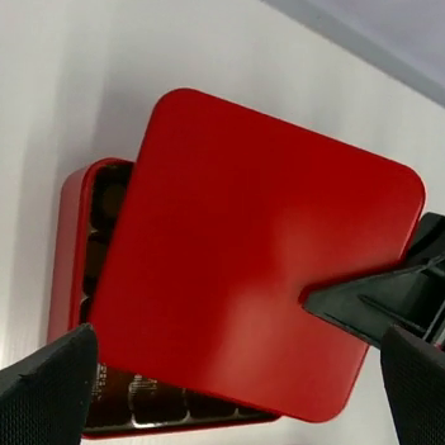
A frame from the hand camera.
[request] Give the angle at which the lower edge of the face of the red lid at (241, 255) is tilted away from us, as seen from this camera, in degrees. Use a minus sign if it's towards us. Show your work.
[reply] Normal (right, down, forward): (0.00, 0.00, -1.00)
Result: 4
